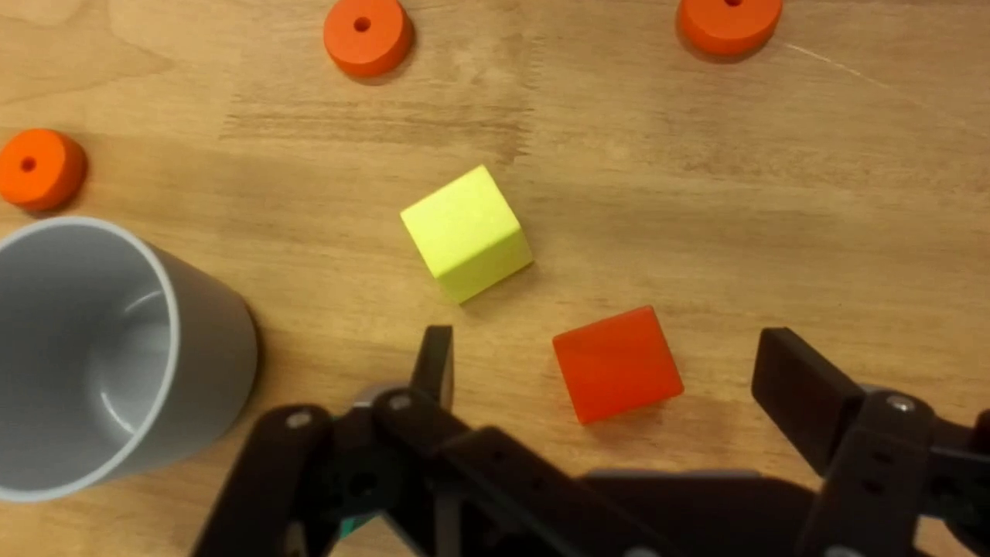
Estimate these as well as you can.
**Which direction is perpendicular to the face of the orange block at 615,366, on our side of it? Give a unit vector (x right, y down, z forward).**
[-0.18, -0.19, -0.96]

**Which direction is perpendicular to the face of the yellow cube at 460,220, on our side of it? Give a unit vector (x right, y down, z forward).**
[-0.15, -0.23, -0.96]

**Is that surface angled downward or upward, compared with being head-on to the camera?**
up

